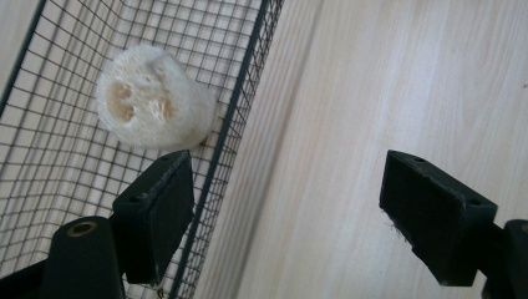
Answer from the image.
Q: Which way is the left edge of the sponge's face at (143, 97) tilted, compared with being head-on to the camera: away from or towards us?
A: Away
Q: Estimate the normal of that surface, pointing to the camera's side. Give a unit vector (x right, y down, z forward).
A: (-0.16, 0.19, -0.97)
